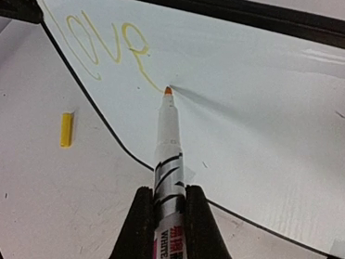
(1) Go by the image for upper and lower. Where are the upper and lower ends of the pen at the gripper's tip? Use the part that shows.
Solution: 168,87 and 170,258
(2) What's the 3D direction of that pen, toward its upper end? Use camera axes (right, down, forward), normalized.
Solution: x=-0.02, y=-0.63, z=0.78
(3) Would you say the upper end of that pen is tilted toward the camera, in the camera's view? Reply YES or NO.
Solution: NO
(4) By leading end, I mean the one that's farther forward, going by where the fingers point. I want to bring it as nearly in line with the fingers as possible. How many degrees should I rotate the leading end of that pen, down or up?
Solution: turn it 4° up
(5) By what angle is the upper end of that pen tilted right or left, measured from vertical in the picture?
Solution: 1° left
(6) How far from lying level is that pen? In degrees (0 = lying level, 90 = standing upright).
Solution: 27°
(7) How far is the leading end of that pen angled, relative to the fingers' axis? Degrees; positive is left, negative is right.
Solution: 1
